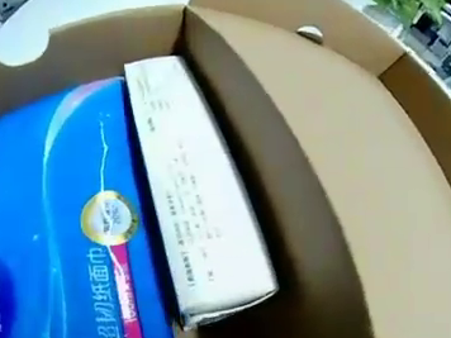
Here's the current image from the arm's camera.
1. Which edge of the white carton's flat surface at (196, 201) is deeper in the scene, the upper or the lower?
upper
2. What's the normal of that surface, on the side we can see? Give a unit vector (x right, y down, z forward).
[0.14, -0.60, -0.79]
